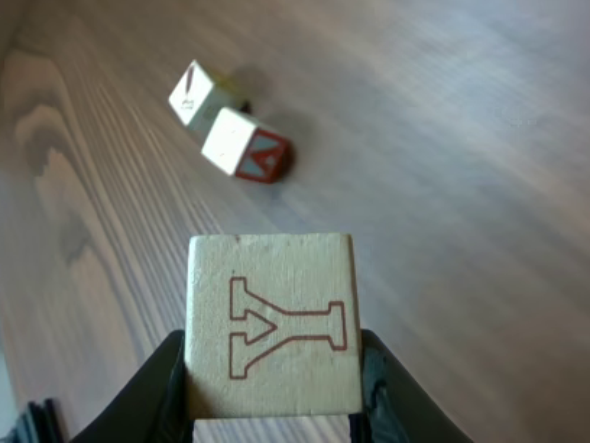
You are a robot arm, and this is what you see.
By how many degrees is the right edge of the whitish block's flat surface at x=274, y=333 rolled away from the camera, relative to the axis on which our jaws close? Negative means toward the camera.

2

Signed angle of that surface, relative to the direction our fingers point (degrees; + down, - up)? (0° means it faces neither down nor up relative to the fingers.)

-45

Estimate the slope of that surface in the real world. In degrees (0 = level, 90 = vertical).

43°

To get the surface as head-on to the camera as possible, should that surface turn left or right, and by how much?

turn it 2° left

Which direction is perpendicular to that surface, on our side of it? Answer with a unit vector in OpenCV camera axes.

[0.07, -0.27, -0.96]

